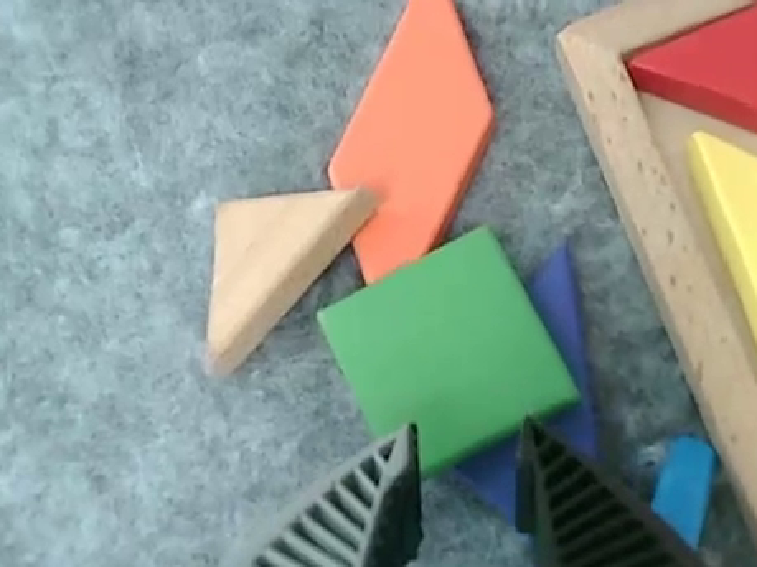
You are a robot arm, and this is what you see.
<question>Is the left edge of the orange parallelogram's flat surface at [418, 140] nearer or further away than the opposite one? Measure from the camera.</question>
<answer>further away</answer>
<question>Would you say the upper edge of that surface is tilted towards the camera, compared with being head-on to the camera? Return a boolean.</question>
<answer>false</answer>
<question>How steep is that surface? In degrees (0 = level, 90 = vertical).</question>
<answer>2 degrees</answer>
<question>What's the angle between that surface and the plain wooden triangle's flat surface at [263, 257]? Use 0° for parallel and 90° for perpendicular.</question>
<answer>15 degrees</answer>
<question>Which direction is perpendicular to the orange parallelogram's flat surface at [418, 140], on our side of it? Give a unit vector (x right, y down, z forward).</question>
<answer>x=-0.22, y=-0.36, z=-0.91</answer>
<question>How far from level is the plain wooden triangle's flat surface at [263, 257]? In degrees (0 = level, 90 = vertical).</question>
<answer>17 degrees</answer>
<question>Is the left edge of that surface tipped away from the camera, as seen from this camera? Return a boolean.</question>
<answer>true</answer>
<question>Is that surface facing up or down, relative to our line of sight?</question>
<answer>up</answer>
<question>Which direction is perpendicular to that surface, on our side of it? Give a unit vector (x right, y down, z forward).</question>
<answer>x=-0.47, y=-0.37, z=-0.80</answer>
